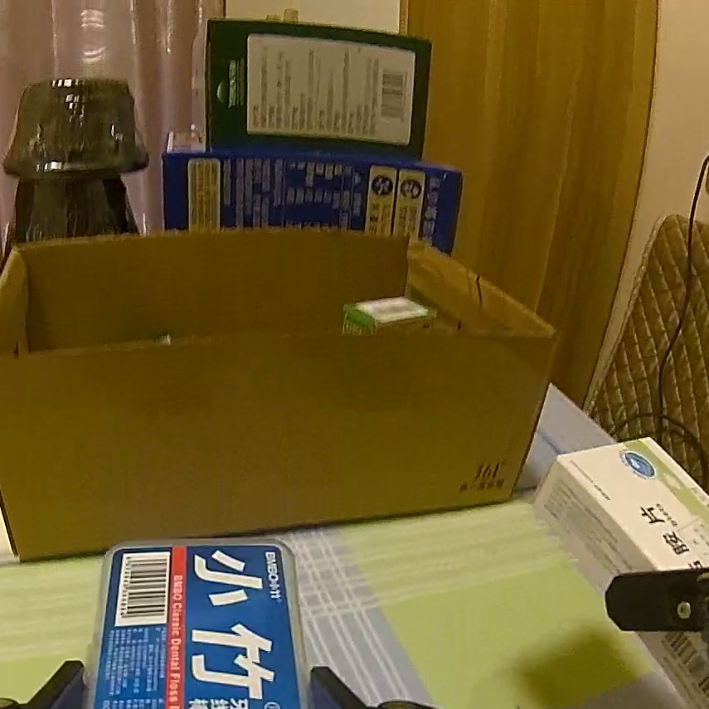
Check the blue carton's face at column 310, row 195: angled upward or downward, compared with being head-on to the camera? Down.
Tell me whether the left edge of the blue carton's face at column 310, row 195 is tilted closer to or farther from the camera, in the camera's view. Closer.
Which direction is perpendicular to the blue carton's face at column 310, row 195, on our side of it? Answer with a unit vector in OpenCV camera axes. x=0.24, y=0.43, z=-0.87
